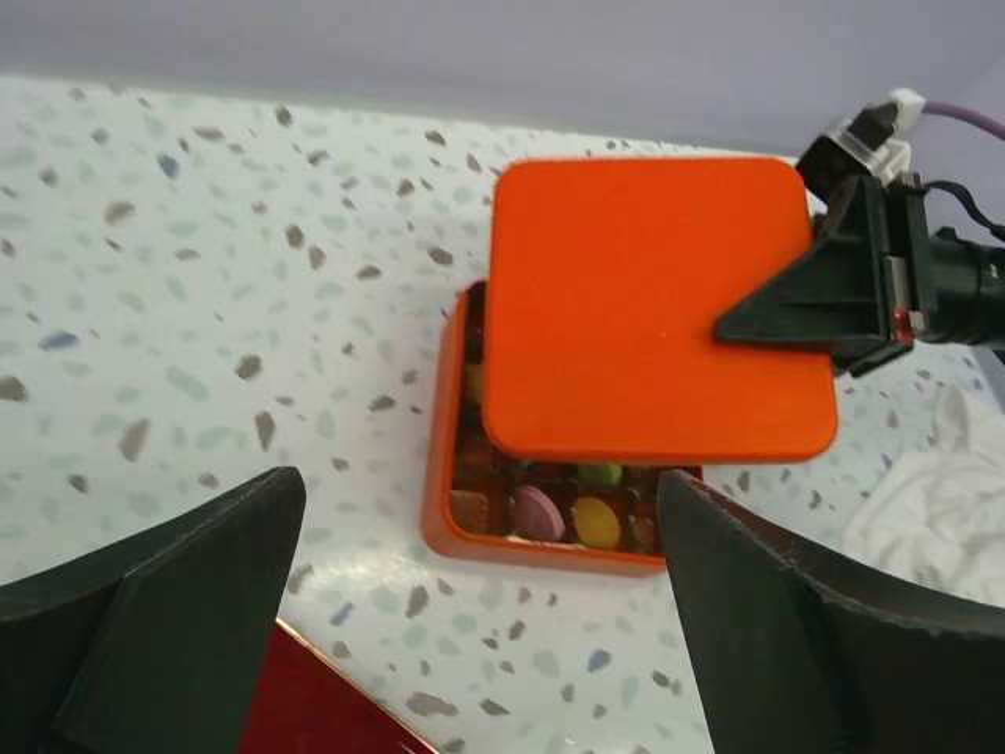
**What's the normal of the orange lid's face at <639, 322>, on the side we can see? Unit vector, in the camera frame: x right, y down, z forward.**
x=-0.08, y=-0.28, z=-0.96

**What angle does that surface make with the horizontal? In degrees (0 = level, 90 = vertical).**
25 degrees.

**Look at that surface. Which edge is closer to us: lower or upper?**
Lower.

